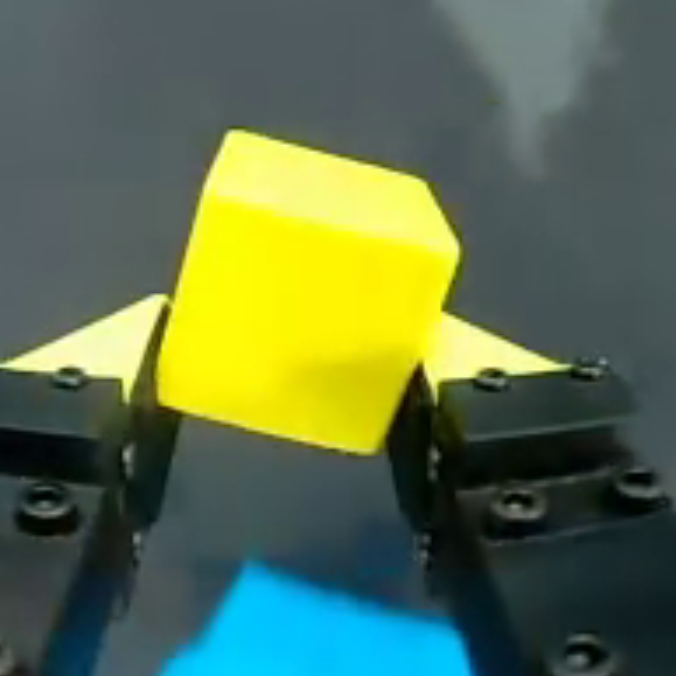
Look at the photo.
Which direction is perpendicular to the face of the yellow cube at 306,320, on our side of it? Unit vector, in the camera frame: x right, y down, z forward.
x=-0.05, y=0.46, z=-0.89
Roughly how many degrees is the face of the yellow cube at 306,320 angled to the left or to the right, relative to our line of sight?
Left by 6 degrees.
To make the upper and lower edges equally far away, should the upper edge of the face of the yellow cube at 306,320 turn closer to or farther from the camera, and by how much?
Turn it farther from the camera by 26 degrees.
